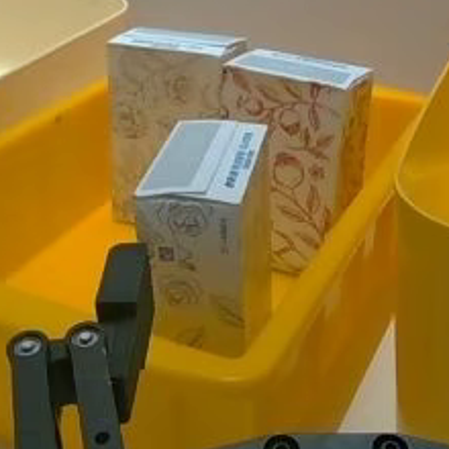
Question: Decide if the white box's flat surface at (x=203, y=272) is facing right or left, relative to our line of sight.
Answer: left

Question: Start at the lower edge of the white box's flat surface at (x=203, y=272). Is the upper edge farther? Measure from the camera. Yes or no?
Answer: no

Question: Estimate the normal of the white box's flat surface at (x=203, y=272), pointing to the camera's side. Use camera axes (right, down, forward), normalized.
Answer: (-0.25, 0.51, -0.82)

